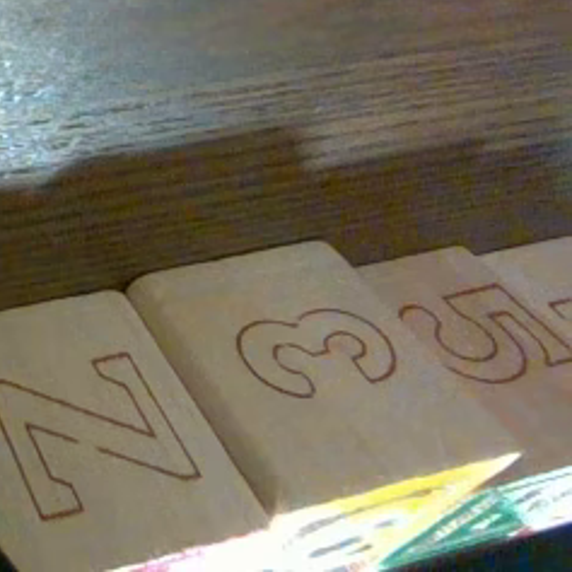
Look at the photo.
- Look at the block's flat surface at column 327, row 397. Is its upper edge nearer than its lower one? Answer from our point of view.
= no
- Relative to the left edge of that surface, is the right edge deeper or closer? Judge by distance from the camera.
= deeper
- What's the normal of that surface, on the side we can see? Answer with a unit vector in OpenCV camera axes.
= x=0.45, y=-0.61, z=-0.66
